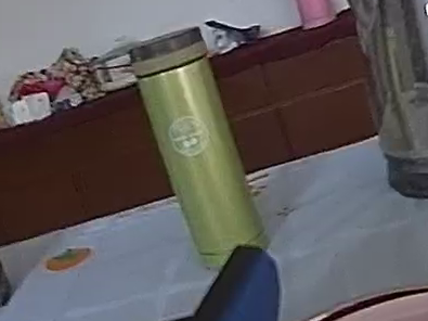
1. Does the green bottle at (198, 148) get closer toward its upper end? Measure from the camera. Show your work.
Ends: upper (165, 35); lower (236, 259)
Axis, lower to upper (right, down, forward): [-0.30, -0.93, -0.23]
Result: Yes
